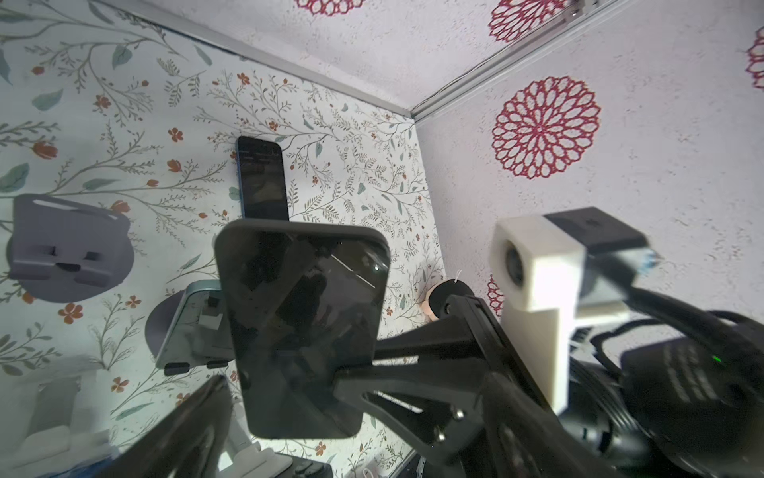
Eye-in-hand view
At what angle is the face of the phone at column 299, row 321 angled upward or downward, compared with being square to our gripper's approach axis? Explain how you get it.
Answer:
Normal (right, down, forward): [0.11, 0.48, -0.87]
Fingers: [-0.08, -0.45, 0.89]
Result: 2° downward.
